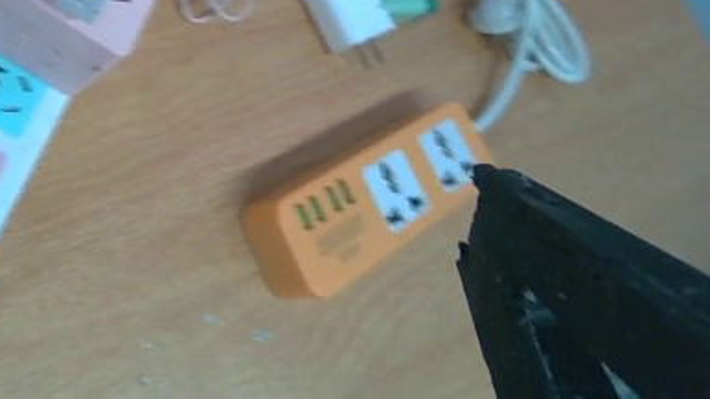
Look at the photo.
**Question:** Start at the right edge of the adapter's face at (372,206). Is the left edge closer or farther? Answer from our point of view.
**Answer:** Closer.

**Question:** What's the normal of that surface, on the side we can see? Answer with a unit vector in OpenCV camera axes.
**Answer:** (0.65, -0.17, -0.74)

